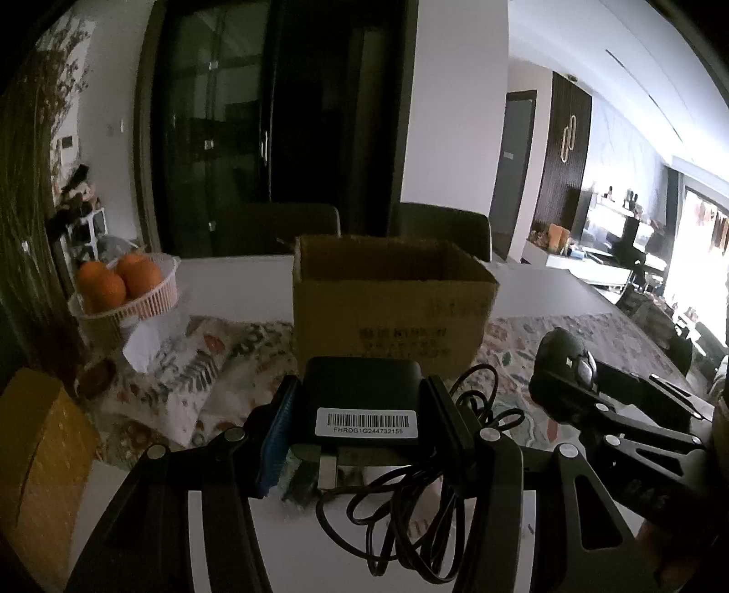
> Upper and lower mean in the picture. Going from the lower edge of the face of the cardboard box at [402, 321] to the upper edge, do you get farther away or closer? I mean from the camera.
Closer.
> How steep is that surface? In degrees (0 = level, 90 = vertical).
90 degrees.
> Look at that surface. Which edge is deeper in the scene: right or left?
Right.
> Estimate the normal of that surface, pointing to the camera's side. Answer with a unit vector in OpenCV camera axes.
x=0.18, y=0.51, z=-0.84
